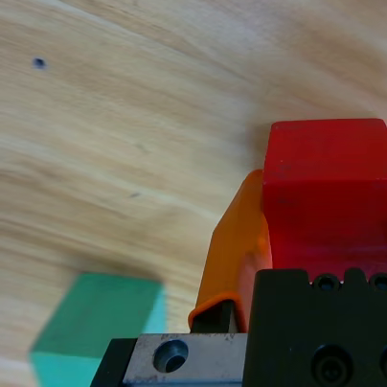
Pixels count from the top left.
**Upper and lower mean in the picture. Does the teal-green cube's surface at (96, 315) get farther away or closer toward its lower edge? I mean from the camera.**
closer

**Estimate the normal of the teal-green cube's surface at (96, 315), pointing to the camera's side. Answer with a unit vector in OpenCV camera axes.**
x=0.01, y=-0.80, z=-0.60

